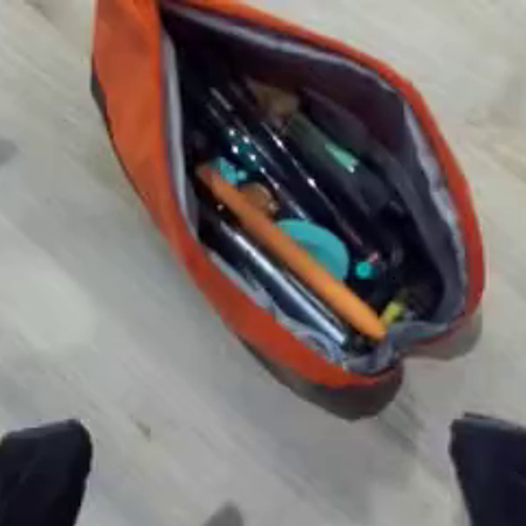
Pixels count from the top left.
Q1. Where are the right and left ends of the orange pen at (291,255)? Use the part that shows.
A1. (383,339) and (197,168)

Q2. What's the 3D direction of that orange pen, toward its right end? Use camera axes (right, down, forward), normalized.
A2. (0.67, 0.63, -0.40)

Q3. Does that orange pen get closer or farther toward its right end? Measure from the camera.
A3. closer

